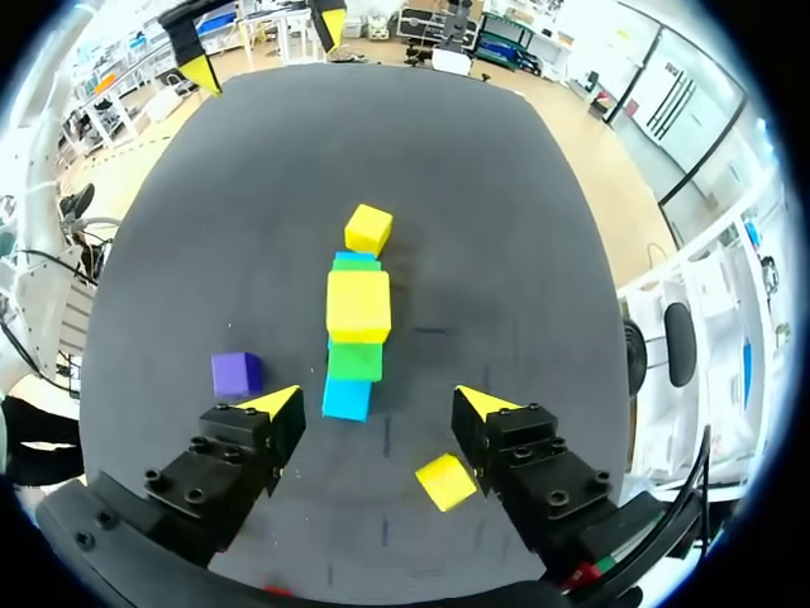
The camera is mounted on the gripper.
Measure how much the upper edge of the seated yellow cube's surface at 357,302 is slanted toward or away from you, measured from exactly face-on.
20 degrees away from me.
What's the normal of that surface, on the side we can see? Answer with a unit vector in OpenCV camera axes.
x=0.13, y=-0.33, z=-0.93
